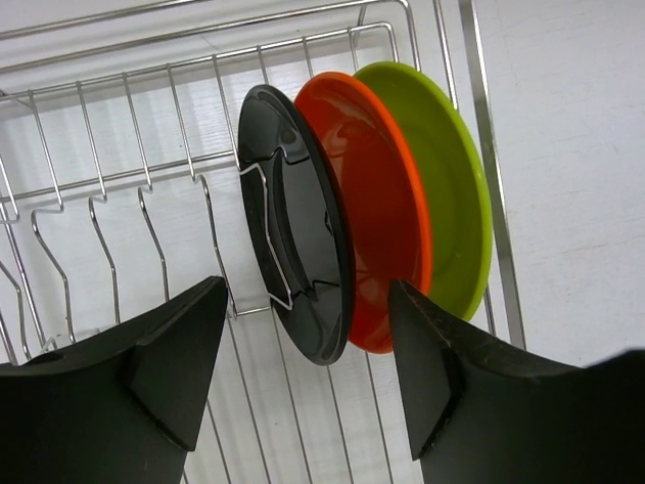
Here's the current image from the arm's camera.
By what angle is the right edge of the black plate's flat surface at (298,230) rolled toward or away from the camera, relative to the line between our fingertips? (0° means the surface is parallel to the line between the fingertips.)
toward by 64 deg
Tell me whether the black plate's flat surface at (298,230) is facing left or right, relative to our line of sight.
left
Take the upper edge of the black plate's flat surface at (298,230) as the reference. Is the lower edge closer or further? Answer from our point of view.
further
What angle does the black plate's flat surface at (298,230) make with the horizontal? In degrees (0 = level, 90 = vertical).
71 deg
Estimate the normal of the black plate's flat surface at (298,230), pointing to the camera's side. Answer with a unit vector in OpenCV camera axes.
[-0.90, 0.23, -0.37]
